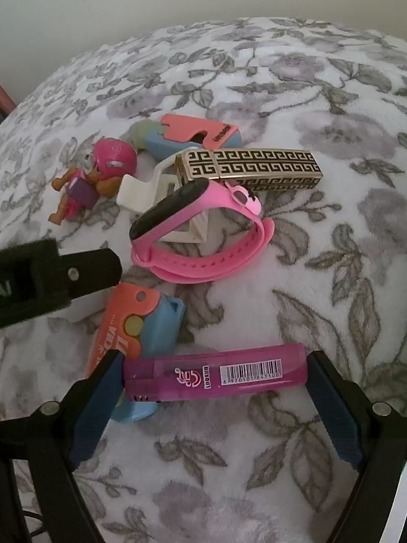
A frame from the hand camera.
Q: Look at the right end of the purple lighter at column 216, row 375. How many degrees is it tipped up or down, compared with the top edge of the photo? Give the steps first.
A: Ends: right column 308, row 361; left column 123, row 381
Result: 6 deg up
